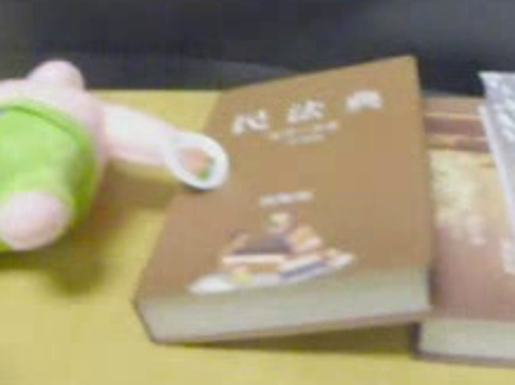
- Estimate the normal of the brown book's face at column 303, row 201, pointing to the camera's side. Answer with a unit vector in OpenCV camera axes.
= x=-0.28, y=-0.80, z=-0.53
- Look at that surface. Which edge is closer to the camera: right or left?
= Right.
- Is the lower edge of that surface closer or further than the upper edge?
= Closer.
